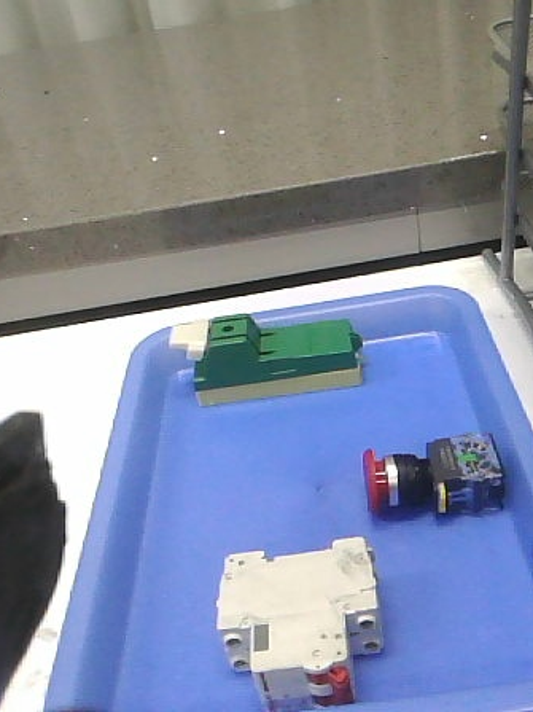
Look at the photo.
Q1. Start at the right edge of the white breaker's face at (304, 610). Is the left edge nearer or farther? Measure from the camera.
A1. farther

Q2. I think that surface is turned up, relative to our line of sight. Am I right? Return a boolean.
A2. true

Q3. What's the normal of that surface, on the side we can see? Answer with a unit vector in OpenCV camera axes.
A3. x=-0.18, y=-0.78, z=-0.60

